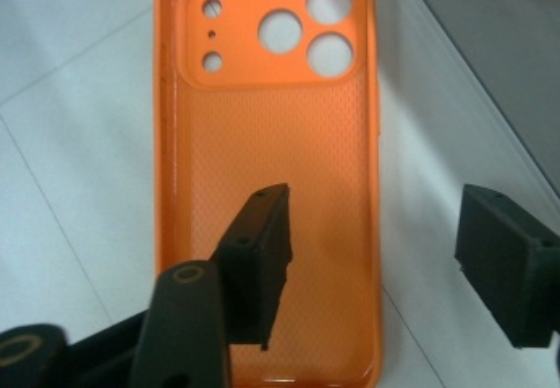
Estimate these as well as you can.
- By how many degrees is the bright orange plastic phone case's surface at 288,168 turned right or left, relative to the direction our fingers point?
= Left by 4 degrees
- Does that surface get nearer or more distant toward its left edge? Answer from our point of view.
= More distant
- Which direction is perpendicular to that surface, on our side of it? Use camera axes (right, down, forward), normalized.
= [-0.23, -0.03, -0.97]
